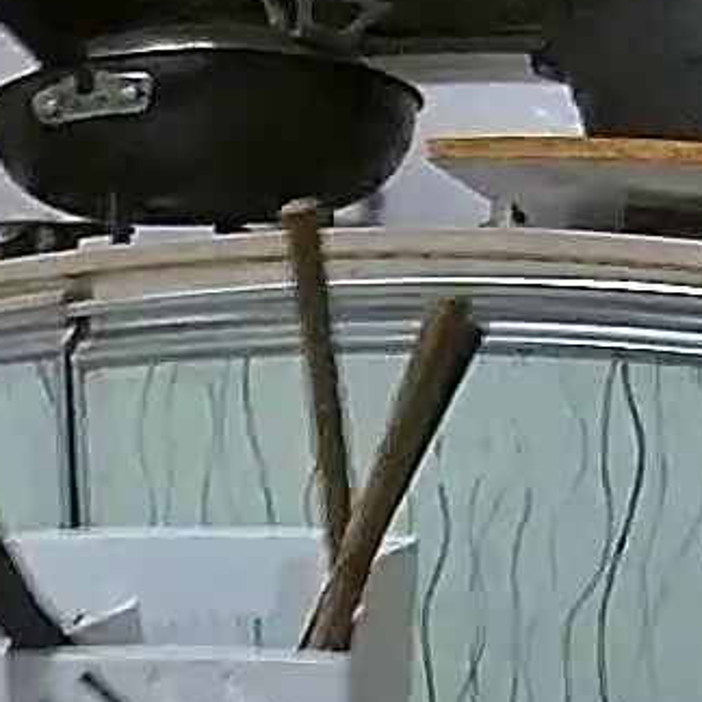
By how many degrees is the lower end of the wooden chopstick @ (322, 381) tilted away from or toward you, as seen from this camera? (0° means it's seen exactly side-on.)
20 degrees away from me
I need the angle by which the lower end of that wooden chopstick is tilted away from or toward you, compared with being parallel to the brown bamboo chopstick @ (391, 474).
5 degrees toward me
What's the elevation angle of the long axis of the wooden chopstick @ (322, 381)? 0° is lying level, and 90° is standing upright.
68 degrees
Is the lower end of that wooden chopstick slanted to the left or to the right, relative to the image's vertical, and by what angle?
6 degrees to the right
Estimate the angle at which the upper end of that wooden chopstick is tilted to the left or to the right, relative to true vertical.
6 degrees to the left
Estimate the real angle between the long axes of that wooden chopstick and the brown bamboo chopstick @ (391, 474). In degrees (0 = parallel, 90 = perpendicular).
23 degrees
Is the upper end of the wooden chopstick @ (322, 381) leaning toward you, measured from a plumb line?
yes
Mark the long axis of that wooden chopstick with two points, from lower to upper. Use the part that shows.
(341, 565) and (301, 200)
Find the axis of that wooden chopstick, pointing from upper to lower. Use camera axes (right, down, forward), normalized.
(0.07, 0.95, 0.31)
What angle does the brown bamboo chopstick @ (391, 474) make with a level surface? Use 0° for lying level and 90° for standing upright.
58 degrees
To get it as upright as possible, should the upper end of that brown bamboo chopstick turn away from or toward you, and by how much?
turn it 27 degrees away from me
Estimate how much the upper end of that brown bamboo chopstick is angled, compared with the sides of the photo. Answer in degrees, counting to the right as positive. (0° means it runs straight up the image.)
23
